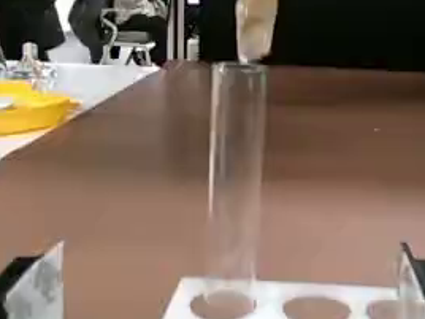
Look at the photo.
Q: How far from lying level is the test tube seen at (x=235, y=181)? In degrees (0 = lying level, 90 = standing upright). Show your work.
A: Ends: upper (x=239, y=63); lower (x=230, y=307)
Axis, lower to upper (right, down, forward): (0.03, -0.94, -0.34)
Up: (0.01, -0.95, -0.30)
Result: 87 degrees.
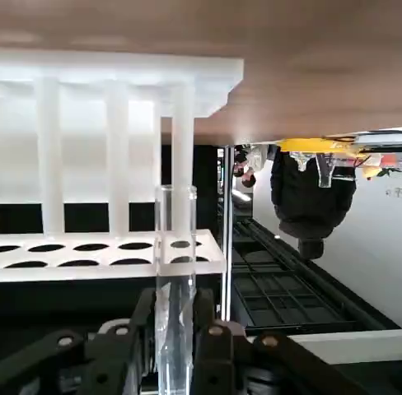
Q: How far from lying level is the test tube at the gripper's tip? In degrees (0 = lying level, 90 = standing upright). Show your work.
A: Ends: upper (x=176, y=186); lower (x=171, y=394)
Axis, lower to upper (right, down, forward): (0.03, -1.00, -0.03)
Up: (0.01, 0.99, 0.12)
Result: 84 degrees.
